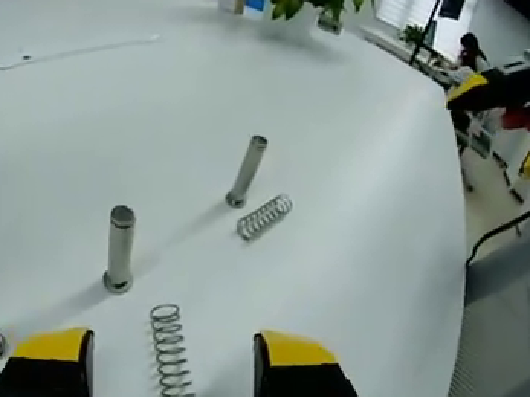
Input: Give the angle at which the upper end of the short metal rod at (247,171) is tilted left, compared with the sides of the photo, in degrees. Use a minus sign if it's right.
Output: -23
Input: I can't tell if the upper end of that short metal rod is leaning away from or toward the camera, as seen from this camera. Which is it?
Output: Toward the camera
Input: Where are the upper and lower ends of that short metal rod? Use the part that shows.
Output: (262,136) and (232,206)
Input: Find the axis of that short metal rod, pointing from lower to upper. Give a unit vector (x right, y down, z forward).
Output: (0.36, -0.70, -0.61)
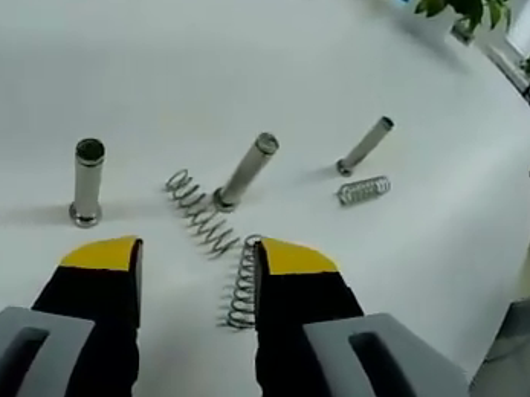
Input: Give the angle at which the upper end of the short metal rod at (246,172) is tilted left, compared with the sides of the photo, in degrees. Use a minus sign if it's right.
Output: -36
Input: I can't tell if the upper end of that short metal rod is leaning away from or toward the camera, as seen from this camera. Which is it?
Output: Toward the camera
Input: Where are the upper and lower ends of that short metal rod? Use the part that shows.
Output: (272,135) and (219,209)
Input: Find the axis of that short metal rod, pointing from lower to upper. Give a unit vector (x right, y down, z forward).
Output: (0.44, -0.50, -0.75)
